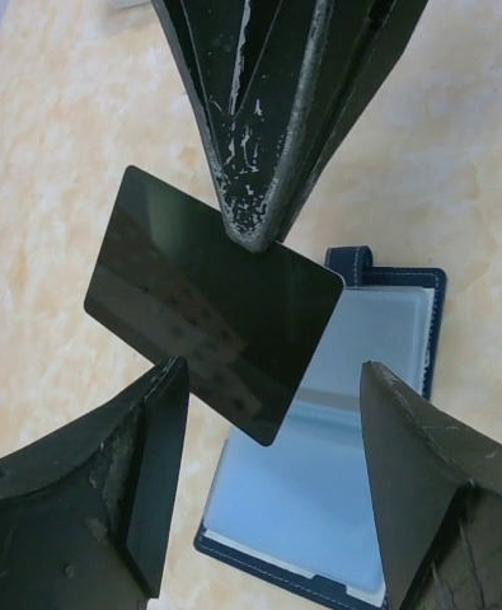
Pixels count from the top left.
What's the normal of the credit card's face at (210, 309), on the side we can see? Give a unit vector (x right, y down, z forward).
x=-0.52, y=0.03, z=-0.86
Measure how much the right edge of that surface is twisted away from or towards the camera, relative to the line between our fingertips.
Towards by 29 deg.
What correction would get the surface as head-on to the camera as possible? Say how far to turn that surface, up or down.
Turn it up by 2 deg.
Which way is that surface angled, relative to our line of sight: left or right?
Left.
